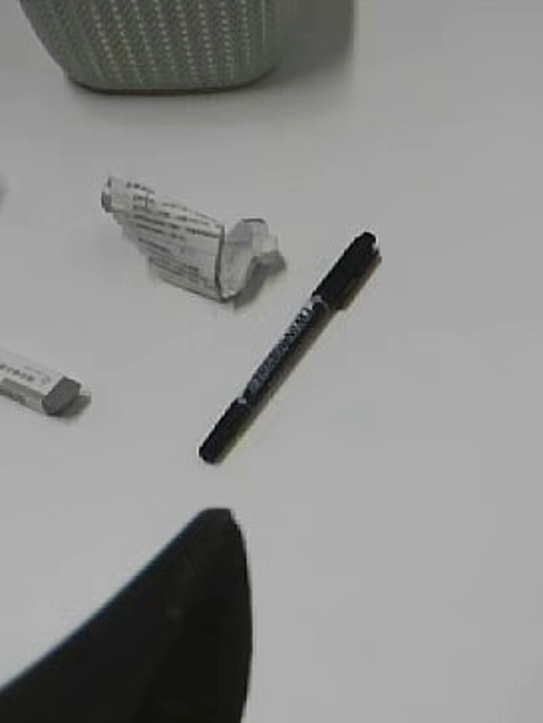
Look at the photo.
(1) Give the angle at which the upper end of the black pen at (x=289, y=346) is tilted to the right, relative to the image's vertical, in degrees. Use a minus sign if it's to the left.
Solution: 38
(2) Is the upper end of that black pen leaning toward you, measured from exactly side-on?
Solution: No
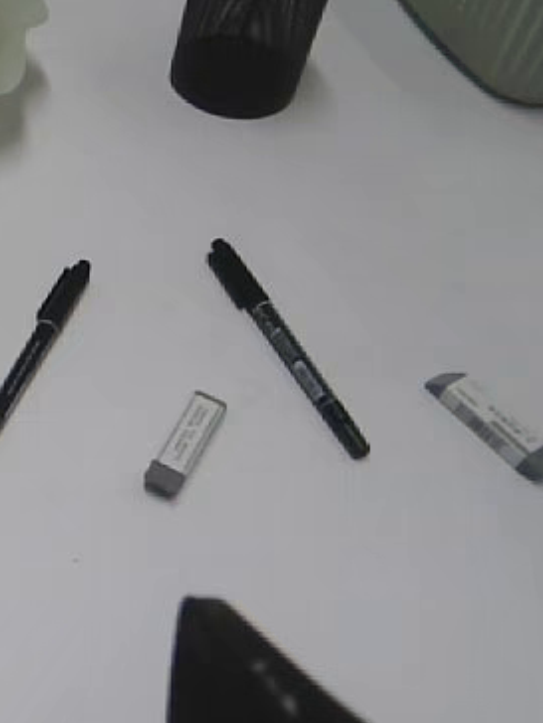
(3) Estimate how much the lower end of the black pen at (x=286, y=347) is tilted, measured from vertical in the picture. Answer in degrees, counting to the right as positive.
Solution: 36
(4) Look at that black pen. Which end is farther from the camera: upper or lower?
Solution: Upper
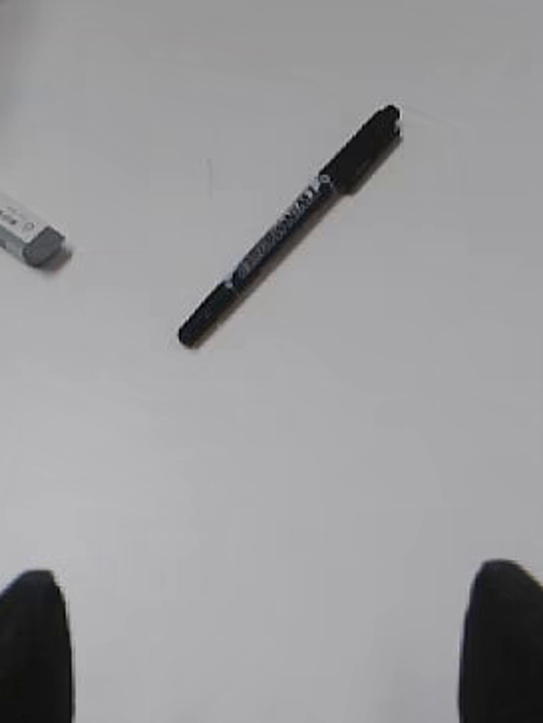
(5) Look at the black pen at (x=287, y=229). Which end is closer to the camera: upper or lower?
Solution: Lower
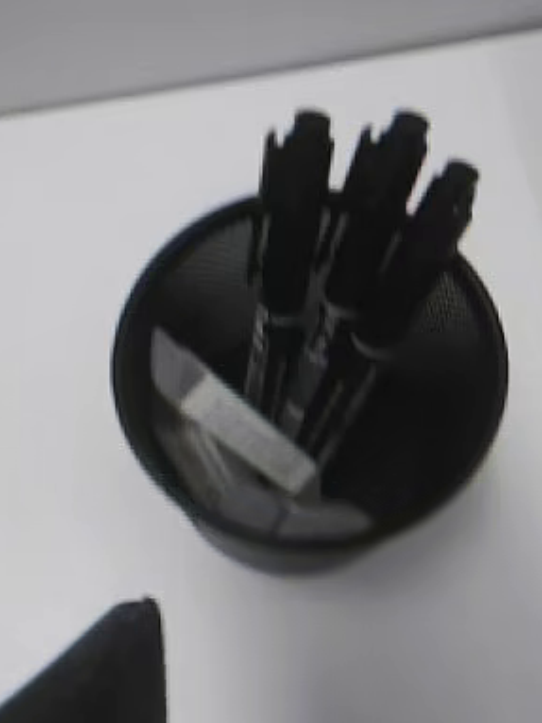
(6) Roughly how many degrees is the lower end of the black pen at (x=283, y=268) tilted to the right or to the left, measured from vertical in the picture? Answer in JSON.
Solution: {"direction": "left", "degrees": 7}
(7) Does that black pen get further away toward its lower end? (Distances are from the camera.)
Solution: Yes
